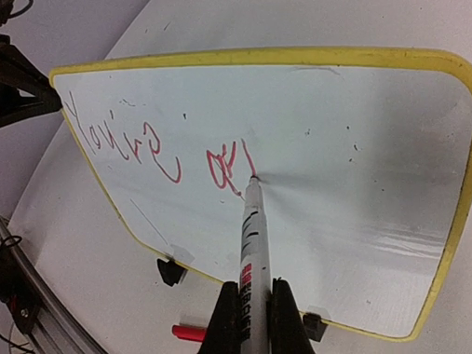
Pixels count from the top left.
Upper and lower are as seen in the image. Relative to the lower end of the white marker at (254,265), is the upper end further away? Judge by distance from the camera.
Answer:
Yes
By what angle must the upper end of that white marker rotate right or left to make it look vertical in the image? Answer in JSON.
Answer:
{"turn": "none", "degrees": 0}
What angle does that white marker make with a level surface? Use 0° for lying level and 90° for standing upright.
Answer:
36°
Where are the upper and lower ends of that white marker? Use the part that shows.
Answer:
(254,177) and (254,353)
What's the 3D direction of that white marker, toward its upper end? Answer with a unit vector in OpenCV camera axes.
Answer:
x=0.06, y=-0.41, z=0.91
